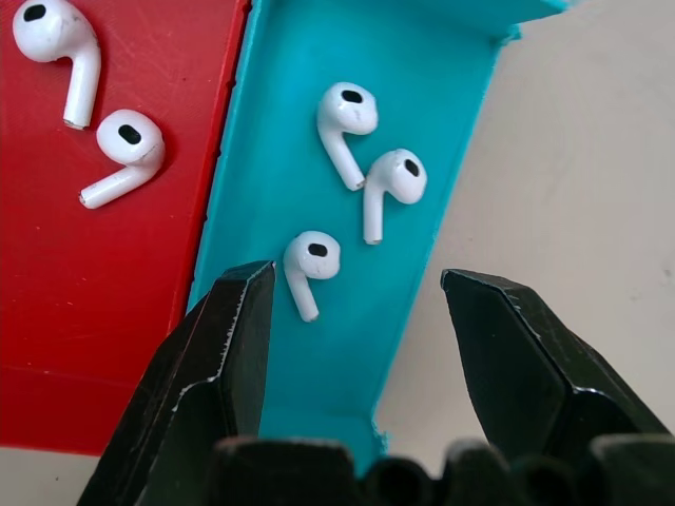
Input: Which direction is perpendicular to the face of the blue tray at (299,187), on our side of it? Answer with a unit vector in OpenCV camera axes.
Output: x=0.17, y=0.27, z=-0.95
